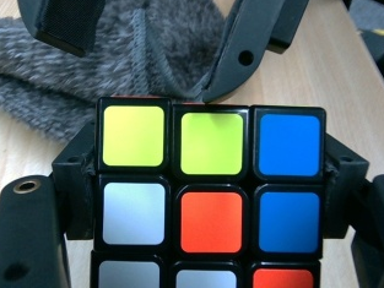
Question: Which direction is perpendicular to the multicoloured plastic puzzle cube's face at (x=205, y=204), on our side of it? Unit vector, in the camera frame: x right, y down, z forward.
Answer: x=0.06, y=-0.06, z=-1.00

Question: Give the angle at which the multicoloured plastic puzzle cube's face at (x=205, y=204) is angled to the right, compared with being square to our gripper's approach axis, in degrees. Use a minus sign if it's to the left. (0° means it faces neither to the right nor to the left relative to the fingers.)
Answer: 1

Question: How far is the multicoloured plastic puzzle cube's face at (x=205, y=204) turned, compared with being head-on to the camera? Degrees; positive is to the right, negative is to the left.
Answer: 7

